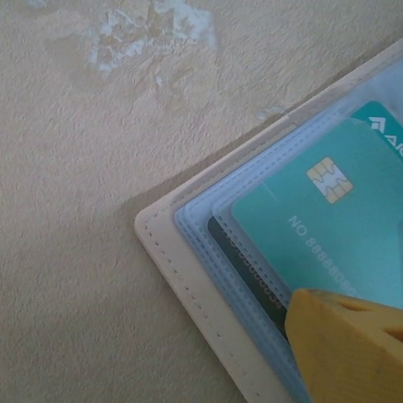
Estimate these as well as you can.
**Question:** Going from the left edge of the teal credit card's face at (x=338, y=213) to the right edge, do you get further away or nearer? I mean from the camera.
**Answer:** further away

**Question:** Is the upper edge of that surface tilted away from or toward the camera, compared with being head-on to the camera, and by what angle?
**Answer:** away by 3 deg

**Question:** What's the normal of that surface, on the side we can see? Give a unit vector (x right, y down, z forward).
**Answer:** x=0.21, y=-0.06, z=-0.98

